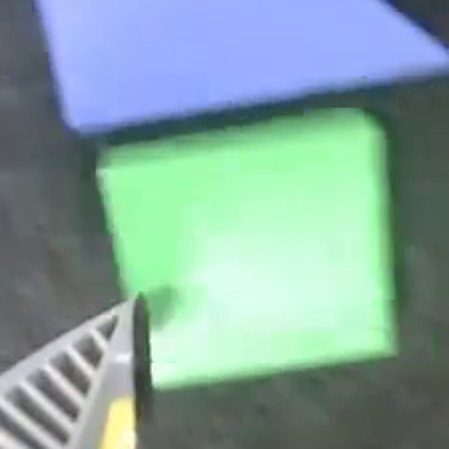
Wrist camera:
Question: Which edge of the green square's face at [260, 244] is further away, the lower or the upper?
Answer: the lower edge

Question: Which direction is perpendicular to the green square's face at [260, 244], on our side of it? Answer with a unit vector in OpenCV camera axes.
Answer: (-0.01, 0.42, -0.91)

